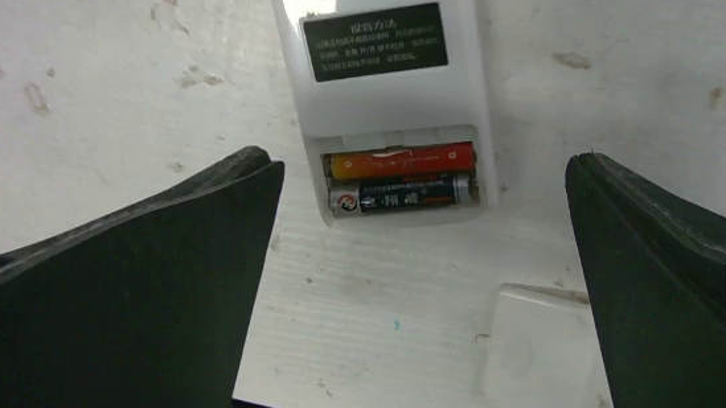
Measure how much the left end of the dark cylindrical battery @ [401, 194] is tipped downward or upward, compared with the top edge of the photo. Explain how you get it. Ends: left [329, 201]; right [471, 187]
Result: 6° downward
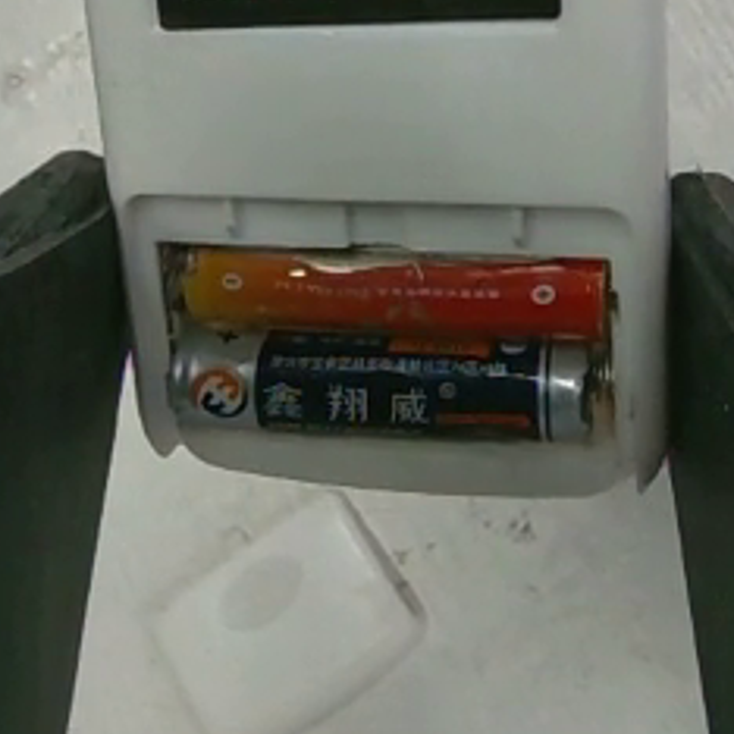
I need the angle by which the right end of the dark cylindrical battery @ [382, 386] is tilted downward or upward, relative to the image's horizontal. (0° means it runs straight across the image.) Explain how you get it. Ends: right [594, 396]; left [171, 375]
Result: 3° downward
